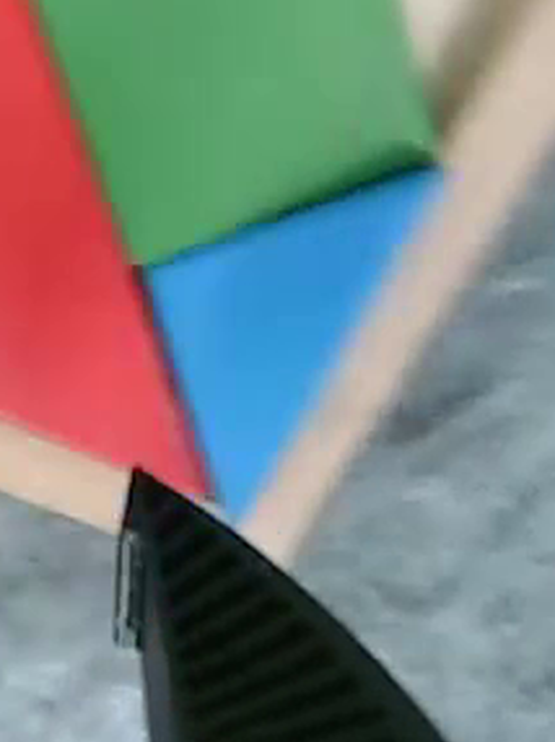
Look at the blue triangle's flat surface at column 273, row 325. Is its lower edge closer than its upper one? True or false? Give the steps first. Normal (right, down, forward): x=0.19, y=0.46, z=-0.87
Result: False
